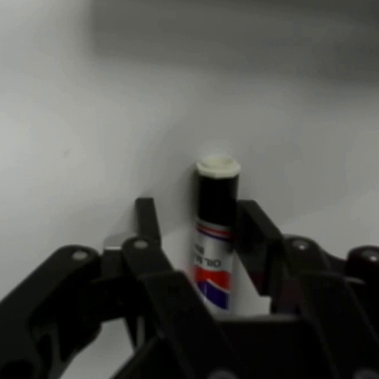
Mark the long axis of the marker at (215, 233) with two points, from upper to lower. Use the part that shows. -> (219, 156) and (211, 314)
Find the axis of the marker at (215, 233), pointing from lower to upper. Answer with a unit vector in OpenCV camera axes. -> [0.03, -0.93, -0.37]
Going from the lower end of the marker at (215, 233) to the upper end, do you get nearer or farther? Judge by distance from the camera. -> Nearer.
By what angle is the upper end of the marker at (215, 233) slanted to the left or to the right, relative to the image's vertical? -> To the right by 3°.
